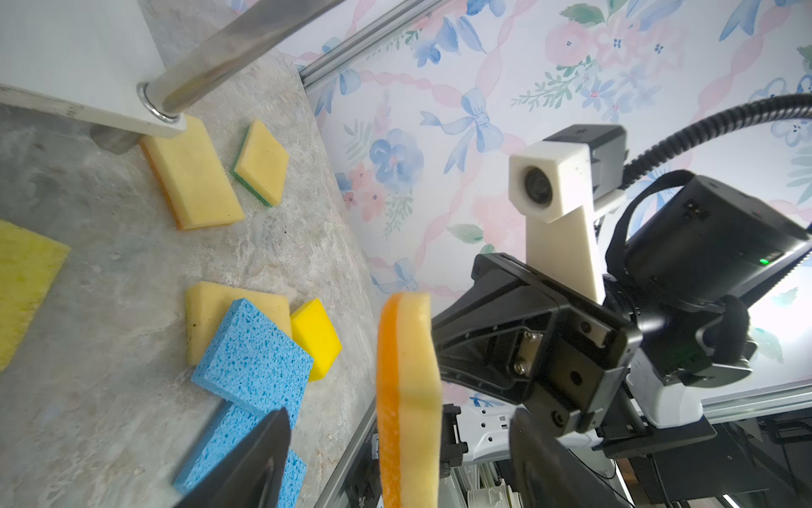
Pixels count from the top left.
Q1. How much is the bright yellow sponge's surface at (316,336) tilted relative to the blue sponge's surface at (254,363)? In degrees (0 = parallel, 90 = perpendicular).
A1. 8 degrees

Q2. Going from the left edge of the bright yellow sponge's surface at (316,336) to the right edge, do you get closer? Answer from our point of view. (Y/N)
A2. N

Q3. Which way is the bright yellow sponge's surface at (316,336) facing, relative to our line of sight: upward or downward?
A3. up

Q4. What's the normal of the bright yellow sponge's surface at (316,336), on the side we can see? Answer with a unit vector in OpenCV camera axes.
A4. [0.89, -0.36, -0.27]

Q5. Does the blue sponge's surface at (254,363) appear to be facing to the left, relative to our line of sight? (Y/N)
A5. N

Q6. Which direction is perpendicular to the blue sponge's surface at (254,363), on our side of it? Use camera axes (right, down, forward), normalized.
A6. [0.93, -0.23, -0.28]

